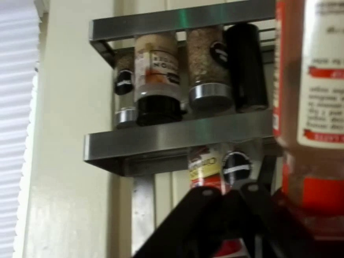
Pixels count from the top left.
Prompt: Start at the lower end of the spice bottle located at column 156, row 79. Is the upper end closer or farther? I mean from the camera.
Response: Farther

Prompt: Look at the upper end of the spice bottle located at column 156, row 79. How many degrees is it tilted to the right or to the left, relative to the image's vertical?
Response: 5 degrees left

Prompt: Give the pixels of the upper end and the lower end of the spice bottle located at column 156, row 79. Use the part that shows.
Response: column 152, row 31 and column 160, row 124

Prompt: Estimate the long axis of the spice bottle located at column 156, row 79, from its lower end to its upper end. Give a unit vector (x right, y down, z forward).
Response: [-0.08, -0.96, 0.28]

